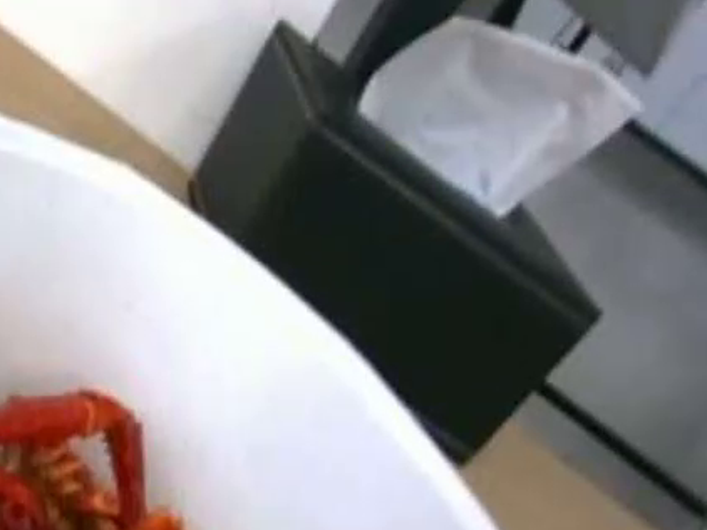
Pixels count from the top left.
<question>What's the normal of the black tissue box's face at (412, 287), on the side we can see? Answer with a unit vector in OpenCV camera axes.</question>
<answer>x=0.25, y=0.45, z=-0.86</answer>
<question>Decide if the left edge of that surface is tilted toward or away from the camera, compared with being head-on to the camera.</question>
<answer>Toward</answer>
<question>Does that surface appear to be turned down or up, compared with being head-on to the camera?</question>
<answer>Down</answer>
